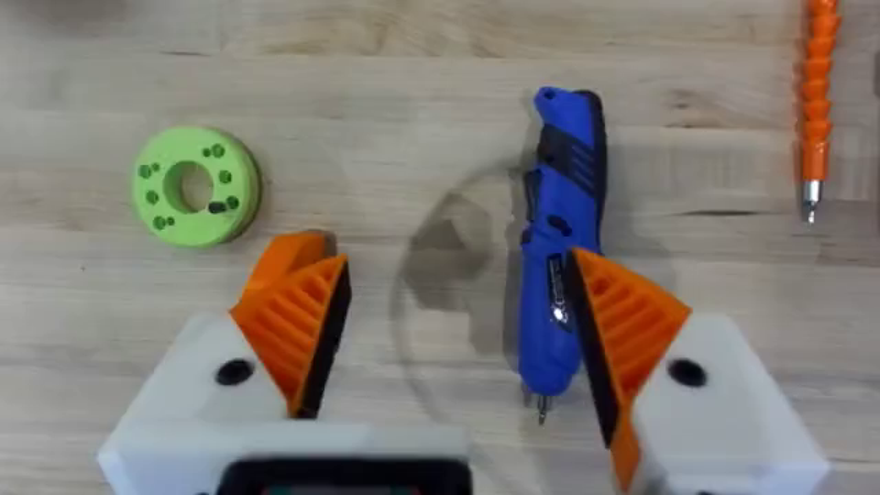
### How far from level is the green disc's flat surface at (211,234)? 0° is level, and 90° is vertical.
0 degrees

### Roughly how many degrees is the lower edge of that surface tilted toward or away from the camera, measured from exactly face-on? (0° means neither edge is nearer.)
Away by 3 degrees

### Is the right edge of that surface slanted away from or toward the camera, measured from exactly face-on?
Toward

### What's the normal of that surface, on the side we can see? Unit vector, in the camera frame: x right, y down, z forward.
[-0.09, 0.07, -0.99]

